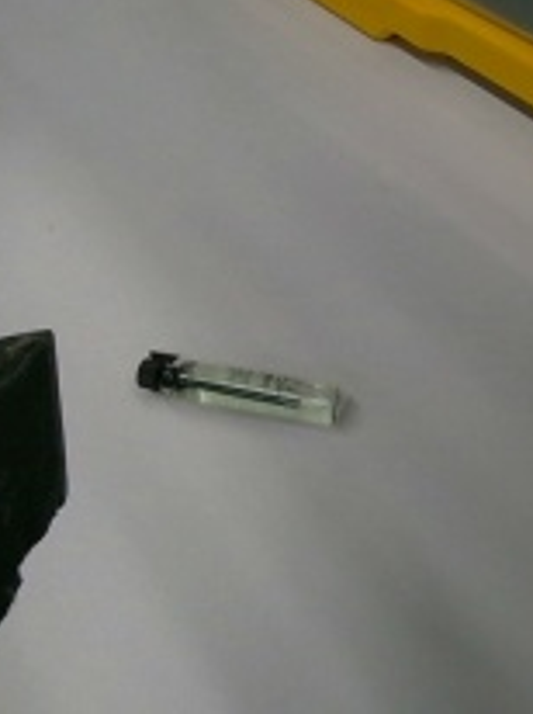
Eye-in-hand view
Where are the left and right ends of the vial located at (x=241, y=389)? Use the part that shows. (x=138, y=368) and (x=342, y=410)
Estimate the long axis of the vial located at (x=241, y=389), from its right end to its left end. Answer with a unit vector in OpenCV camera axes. (-0.95, -0.19, 0.24)
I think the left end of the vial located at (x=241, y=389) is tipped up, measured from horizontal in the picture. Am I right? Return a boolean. true
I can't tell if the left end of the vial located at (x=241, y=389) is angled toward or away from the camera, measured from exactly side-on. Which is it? away
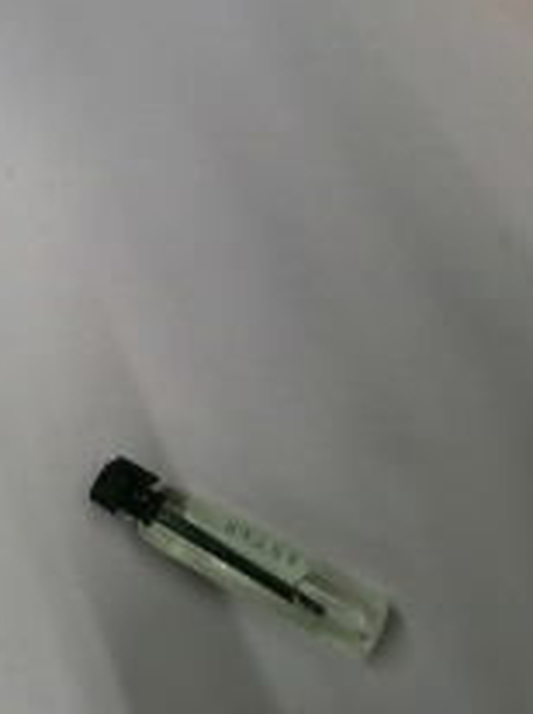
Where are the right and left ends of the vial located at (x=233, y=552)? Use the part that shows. (x=378, y=636) and (x=99, y=474)
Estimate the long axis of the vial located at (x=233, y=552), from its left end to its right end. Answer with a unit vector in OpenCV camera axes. (0.88, 0.47, -0.06)
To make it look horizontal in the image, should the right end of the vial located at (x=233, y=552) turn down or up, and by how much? turn it up by 30 degrees
